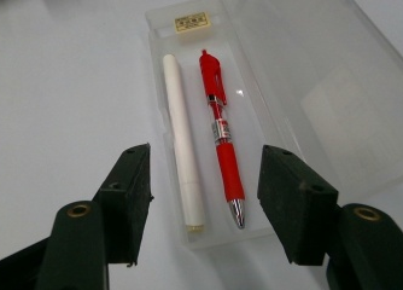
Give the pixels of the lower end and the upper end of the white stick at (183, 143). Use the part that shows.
(197, 230) and (168, 54)
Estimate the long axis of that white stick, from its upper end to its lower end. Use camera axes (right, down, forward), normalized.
x=0.17, y=0.86, z=-0.49
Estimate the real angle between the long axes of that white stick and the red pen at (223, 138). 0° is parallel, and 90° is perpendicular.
3°
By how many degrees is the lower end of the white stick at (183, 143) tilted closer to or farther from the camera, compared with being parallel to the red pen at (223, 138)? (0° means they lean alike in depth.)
0°
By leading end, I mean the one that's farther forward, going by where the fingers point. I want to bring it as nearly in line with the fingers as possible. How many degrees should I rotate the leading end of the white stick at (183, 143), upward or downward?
Turn it down by 43°
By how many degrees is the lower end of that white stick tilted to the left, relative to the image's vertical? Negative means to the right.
-9
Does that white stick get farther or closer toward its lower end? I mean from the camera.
Closer
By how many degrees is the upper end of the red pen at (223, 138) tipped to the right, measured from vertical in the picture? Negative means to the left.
-10
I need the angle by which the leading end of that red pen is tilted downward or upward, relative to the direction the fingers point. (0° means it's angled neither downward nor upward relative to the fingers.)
Up by 43°
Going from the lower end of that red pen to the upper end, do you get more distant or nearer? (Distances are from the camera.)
More distant
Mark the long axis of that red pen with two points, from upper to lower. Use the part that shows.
(206, 49) and (239, 228)
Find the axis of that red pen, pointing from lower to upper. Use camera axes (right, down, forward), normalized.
x=-0.12, y=-0.87, z=0.49
